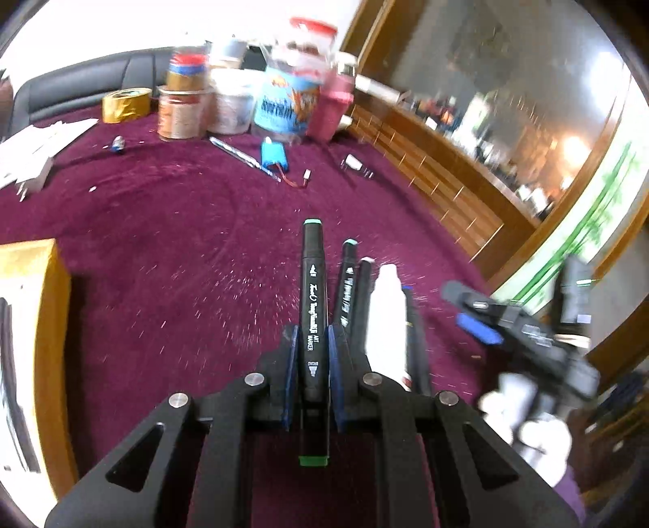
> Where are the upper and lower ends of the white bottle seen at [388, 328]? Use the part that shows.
[385, 264] and [388, 391]
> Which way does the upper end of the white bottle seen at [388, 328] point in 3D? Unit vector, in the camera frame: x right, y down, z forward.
x=0.12, y=-0.70, z=0.70
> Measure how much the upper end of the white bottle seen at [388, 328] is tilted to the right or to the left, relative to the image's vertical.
1° left.
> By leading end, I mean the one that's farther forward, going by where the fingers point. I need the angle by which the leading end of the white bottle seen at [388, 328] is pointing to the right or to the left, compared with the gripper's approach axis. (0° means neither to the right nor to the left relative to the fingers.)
11° right.
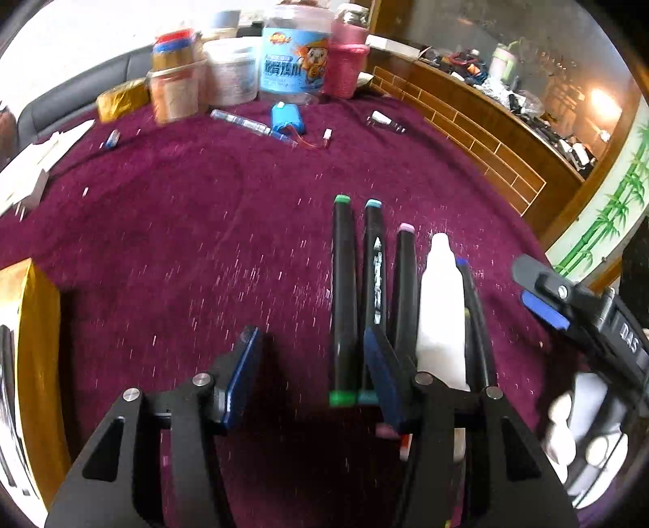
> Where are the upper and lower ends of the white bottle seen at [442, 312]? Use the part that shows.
[438, 233] and [437, 392]
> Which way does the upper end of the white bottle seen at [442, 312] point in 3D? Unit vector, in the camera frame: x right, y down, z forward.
x=0.24, y=-0.76, z=0.60
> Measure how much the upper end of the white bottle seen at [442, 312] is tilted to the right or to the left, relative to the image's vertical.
0°.
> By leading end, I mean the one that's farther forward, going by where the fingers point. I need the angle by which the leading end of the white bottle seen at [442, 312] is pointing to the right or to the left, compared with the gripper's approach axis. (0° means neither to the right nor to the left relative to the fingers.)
20° right.
